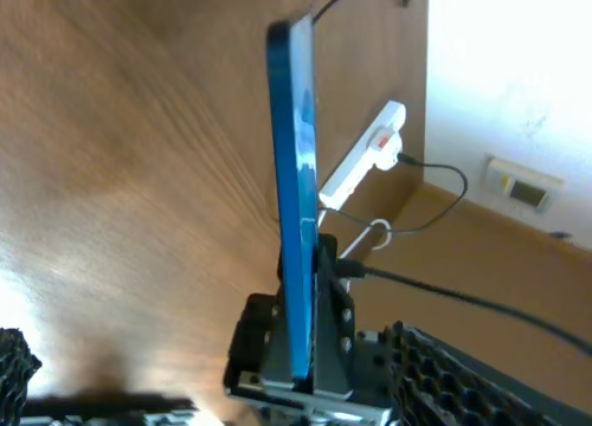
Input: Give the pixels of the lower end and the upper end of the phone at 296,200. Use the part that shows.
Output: 302,379 and 288,18
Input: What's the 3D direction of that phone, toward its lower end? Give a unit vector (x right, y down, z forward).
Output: [0.03, 0.86, 0.51]
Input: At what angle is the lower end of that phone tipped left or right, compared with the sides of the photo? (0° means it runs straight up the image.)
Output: 2 degrees right
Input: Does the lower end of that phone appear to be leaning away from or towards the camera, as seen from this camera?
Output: away
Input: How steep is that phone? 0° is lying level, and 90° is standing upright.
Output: 13 degrees
